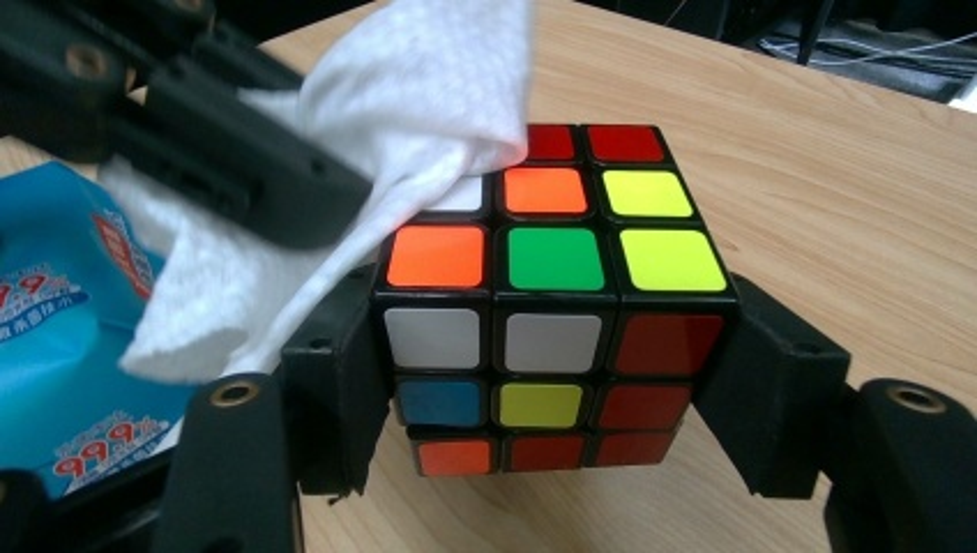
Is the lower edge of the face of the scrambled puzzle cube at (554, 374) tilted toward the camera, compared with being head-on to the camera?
nope
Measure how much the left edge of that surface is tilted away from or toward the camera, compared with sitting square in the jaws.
1° toward the camera
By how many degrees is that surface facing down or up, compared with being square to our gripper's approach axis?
24° down
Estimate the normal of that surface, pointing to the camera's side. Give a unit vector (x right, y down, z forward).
x=0.02, y=0.66, z=-0.75
